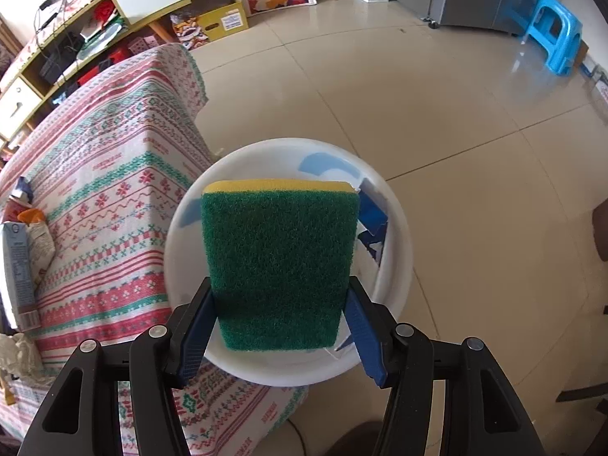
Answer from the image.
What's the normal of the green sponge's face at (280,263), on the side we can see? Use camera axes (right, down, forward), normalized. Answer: x=0.12, y=0.28, z=-0.95
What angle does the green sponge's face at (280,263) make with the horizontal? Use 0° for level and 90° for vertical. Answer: 35 degrees.
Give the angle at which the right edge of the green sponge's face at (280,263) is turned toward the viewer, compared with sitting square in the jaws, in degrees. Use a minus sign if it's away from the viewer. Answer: -2
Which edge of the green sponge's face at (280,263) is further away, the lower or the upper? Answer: Lower.
